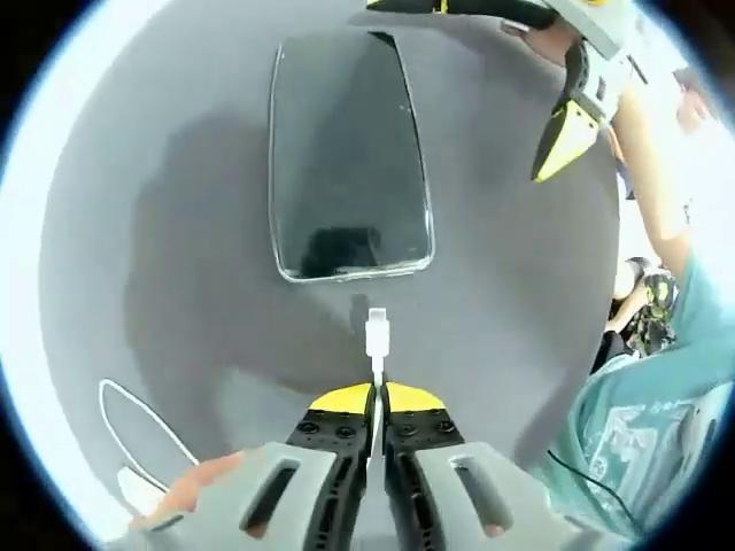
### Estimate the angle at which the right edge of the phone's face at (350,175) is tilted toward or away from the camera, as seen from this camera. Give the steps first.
Normal (right, down, forward): (0.13, 0.05, -0.99)
Result: Away by 4°.

